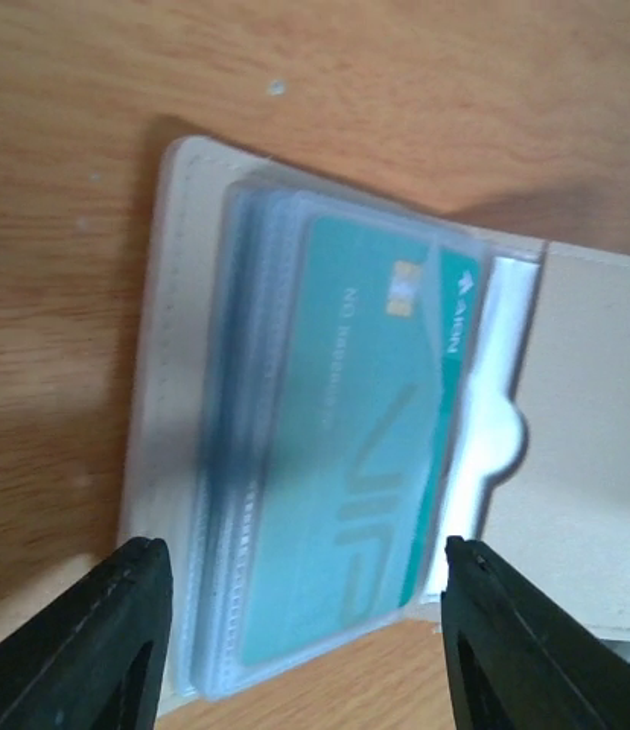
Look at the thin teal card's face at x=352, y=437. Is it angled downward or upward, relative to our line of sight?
Downward
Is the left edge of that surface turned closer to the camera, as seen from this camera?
Yep
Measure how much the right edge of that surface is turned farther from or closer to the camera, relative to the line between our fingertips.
Farther from the camera by 40 degrees
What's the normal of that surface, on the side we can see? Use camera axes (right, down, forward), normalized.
[0.65, 0.23, -0.73]
